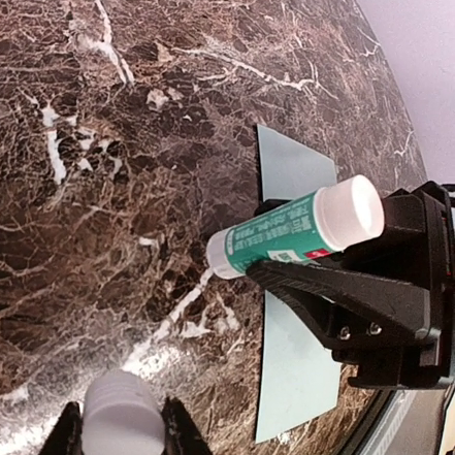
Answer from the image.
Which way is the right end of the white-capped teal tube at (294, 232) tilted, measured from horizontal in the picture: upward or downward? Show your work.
Ends: right (380, 200); left (207, 260)
Result: Up.
